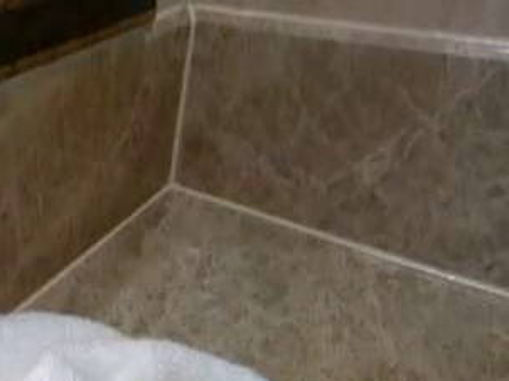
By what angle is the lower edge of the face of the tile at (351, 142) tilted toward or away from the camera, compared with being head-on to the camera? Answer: Away by 9°.
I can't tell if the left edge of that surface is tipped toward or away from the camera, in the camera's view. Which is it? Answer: Away.
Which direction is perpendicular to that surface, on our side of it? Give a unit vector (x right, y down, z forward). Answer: x=-0.27, y=0.20, z=-0.94
